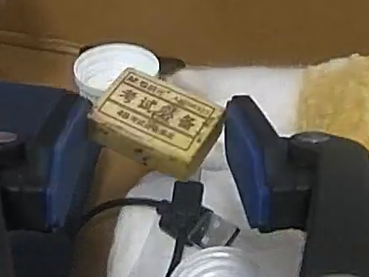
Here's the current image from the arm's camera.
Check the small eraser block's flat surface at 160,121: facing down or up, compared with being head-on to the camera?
Up
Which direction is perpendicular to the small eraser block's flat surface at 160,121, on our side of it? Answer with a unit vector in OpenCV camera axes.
(0.10, -0.49, -0.86)
